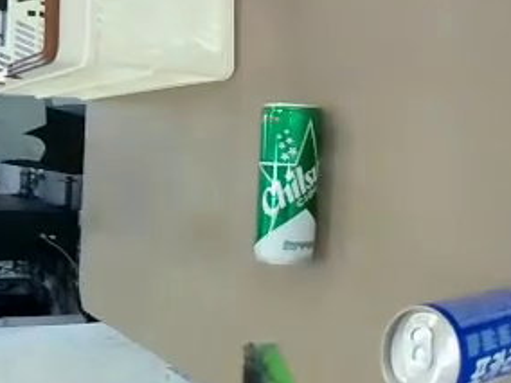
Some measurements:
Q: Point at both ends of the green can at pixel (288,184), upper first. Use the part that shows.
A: (292,104) and (283,264)
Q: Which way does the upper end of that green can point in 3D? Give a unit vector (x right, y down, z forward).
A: [0.06, -1.00, -0.03]
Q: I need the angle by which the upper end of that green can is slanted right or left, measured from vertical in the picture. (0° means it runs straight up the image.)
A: 3 deg right
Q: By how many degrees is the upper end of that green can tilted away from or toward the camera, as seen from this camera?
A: 1 deg toward the camera
